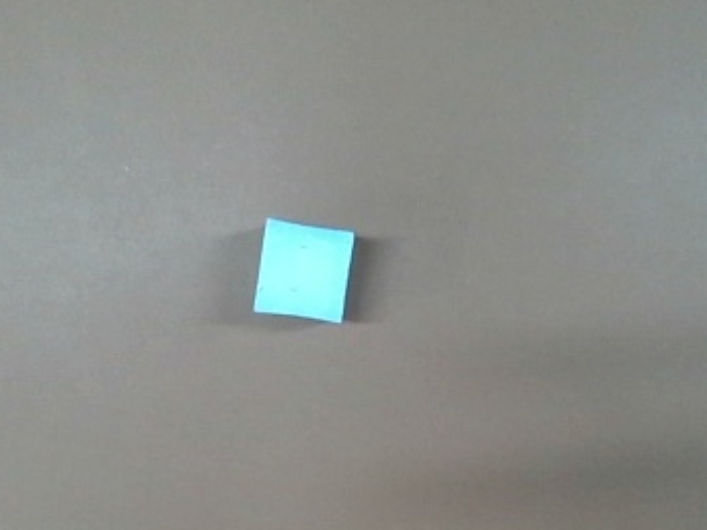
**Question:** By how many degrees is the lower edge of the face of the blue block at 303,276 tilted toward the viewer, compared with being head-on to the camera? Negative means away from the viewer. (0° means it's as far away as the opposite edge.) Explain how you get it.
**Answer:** Normal (right, down, forward): [0.16, 0.09, -0.98]
Result: -6

